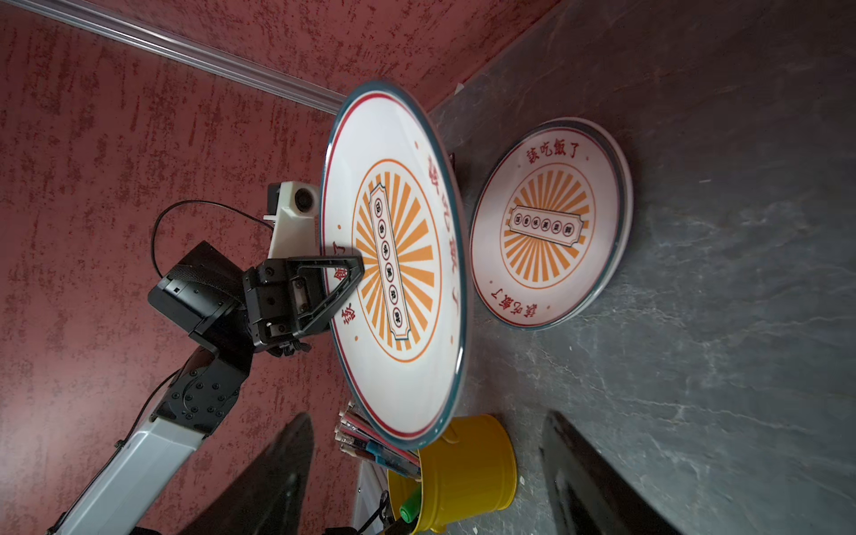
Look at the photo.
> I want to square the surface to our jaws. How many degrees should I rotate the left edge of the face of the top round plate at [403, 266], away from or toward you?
turn it 56° toward me
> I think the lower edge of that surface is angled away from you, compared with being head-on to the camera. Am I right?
yes
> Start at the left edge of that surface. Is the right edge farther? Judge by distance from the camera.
no
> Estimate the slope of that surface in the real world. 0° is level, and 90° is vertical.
15°
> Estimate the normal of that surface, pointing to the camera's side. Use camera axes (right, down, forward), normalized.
x=-0.81, y=0.11, z=-0.57
